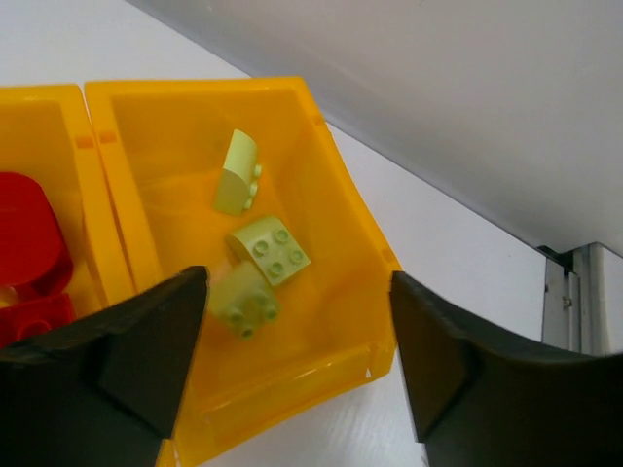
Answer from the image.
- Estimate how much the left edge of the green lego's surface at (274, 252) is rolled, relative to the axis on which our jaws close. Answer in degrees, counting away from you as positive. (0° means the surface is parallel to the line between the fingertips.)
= -20
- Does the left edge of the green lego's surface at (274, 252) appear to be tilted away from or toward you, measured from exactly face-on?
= Toward
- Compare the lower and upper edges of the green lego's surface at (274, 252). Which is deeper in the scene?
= Upper
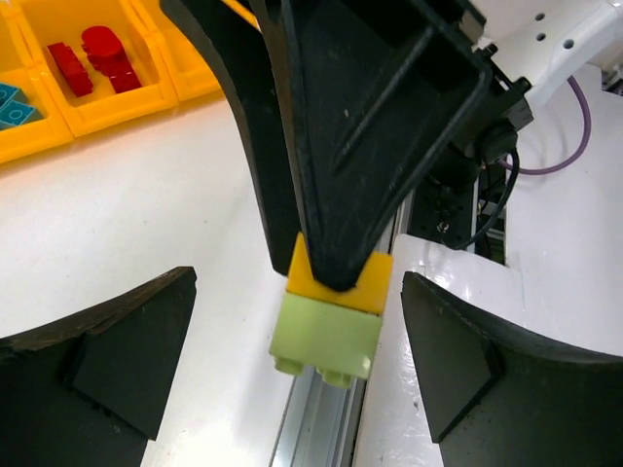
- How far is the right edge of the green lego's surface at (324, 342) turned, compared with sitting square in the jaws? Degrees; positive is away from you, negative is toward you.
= 2
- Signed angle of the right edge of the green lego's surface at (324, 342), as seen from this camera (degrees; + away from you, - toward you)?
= 3
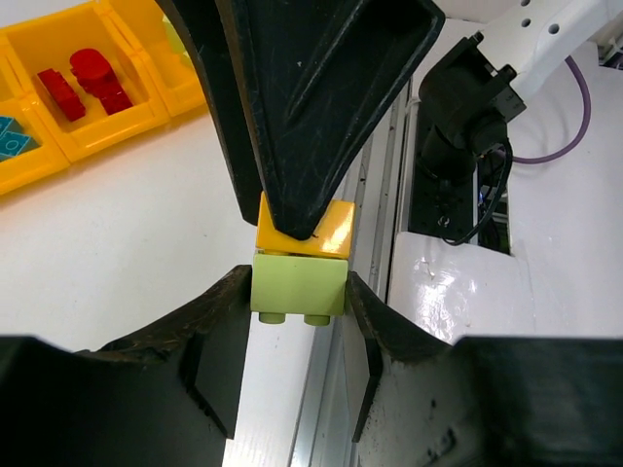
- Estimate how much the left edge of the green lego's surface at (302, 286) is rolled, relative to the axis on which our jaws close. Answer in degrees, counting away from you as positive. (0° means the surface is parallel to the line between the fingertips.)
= -8
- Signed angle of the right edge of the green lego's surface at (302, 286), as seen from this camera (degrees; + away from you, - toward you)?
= 7
